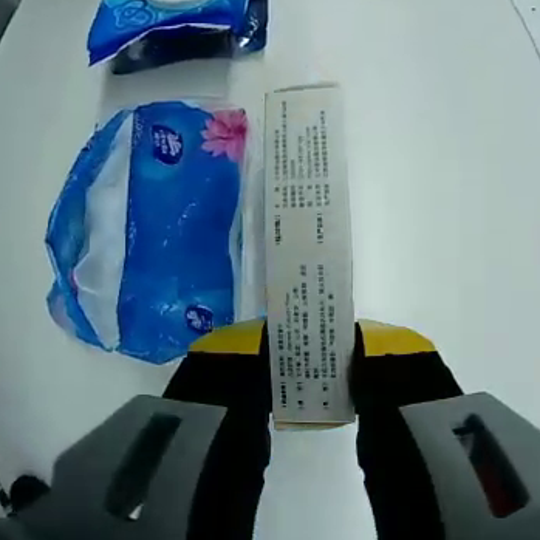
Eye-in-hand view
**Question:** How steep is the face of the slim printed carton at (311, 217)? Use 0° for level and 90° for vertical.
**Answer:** 4°

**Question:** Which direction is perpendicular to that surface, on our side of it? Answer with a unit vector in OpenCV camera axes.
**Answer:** [-0.20, 0.02, -0.98]

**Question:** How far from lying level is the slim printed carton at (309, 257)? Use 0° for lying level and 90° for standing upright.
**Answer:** 0°

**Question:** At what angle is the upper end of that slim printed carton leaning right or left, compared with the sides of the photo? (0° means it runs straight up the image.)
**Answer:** 1° left

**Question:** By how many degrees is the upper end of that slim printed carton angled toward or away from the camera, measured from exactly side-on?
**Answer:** 4° away

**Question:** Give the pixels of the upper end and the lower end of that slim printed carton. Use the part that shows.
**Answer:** (308, 84) and (311, 428)

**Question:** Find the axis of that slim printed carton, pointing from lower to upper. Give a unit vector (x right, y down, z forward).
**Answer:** [0.01, -1.00, 0.01]

